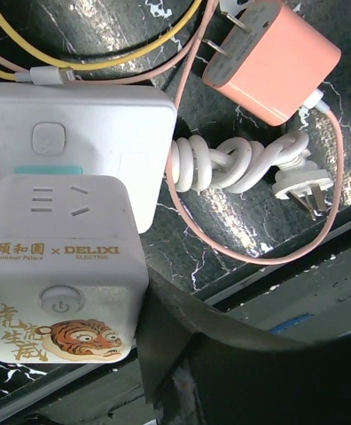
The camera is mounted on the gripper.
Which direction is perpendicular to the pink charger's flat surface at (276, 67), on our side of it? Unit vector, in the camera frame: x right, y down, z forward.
[0.33, 0.55, -0.77]
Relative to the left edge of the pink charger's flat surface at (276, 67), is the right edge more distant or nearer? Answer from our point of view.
more distant
